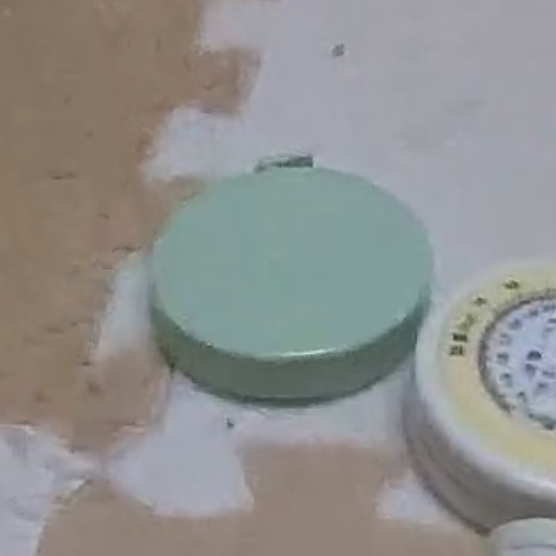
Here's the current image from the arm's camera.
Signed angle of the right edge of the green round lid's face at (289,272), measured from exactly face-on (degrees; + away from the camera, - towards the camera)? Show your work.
Normal (right, down, forward): [-0.05, -0.70, -0.72]
Result: -4
